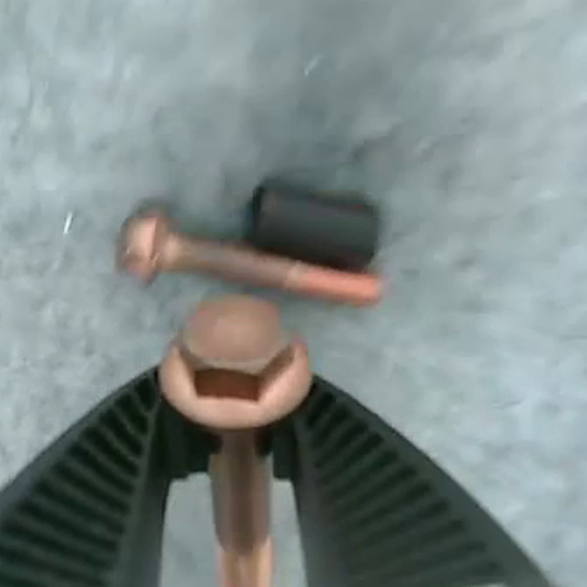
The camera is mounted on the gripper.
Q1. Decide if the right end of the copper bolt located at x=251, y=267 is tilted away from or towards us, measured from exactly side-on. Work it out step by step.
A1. Ends: right x=381, y=295; left x=119, y=238
Axis, left to right (right, down, forward): x=0.91, y=0.19, z=0.38
Result: Away from us

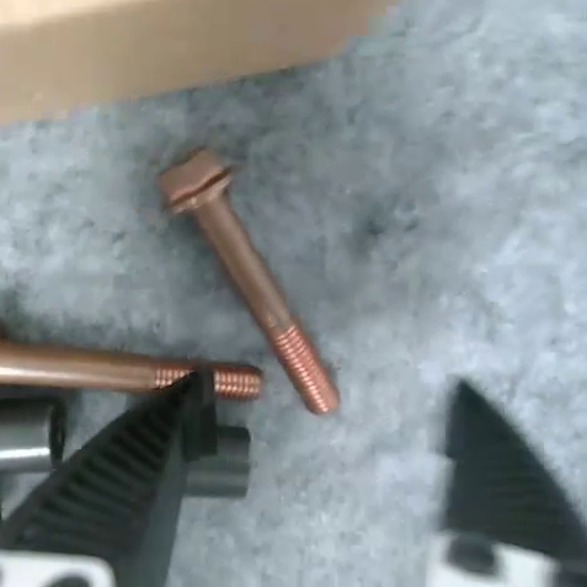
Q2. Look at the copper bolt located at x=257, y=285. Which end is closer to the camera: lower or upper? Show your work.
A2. Ends: lower x=330, y=411; upper x=184, y=159
Axis, upper to lower (right, down, forward): x=0.48, y=0.84, z=0.24
Result: The upper end

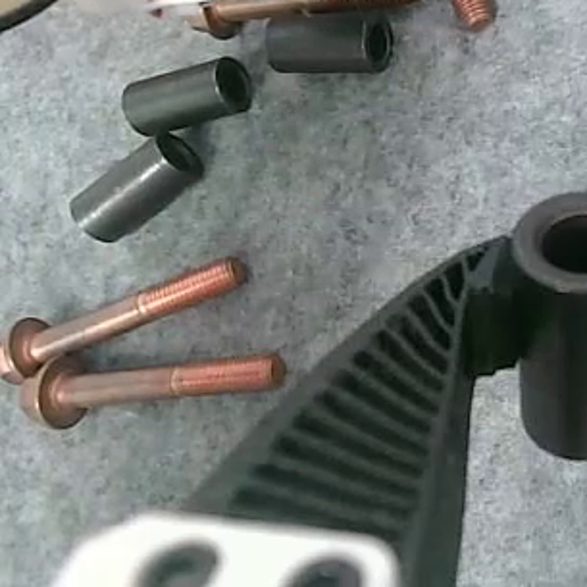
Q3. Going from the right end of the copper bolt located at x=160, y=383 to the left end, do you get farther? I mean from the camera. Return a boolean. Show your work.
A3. Ends: left x=21, y=395; right x=285, y=370
Axis, right to left (right, down, forward): x=-0.87, y=0.07, z=0.49
Result: True

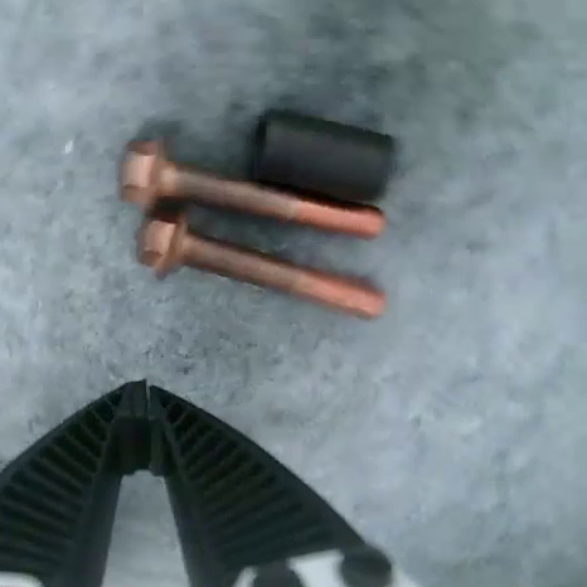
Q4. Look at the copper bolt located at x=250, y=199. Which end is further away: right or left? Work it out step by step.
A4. Ends: right x=383, y=229; left x=122, y=169
Axis, left to right (right, down, forward): x=0.89, y=0.17, z=0.42
Result: The right end

